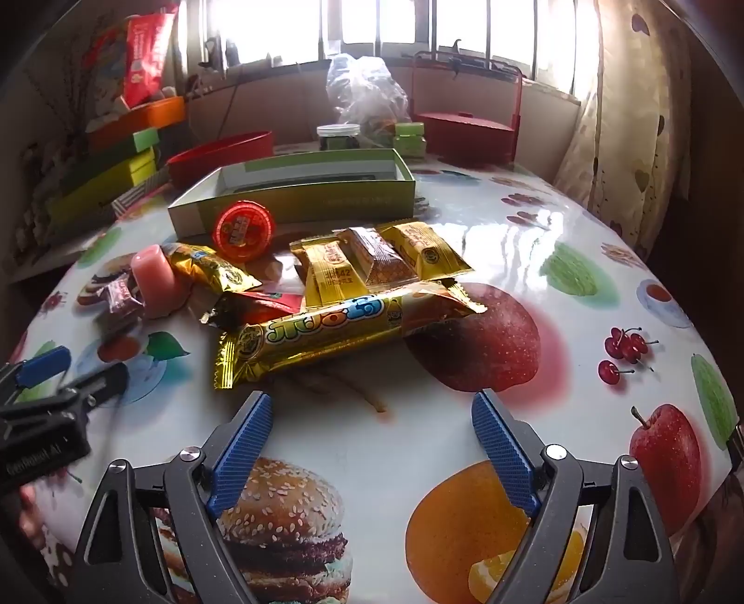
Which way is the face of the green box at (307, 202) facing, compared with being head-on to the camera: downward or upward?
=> Down
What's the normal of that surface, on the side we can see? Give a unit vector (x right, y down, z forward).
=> [0.05, 0.67, -0.74]
